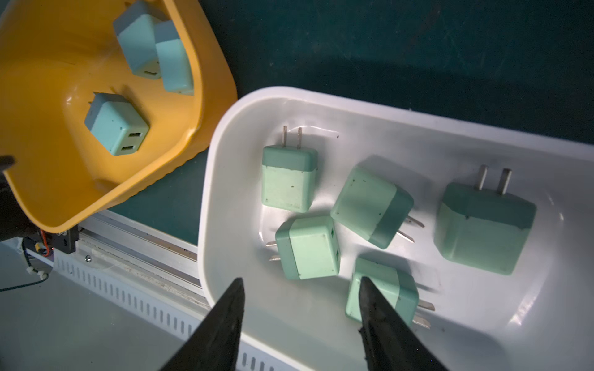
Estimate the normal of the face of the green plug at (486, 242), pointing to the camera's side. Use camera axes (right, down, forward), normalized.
(-0.26, 0.21, -0.94)
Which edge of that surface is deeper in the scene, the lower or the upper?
lower
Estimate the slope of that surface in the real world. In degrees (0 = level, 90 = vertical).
1 degree
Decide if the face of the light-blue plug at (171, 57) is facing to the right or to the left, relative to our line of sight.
left
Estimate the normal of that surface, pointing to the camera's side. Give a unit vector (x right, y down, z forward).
(-0.20, 0.24, -0.95)
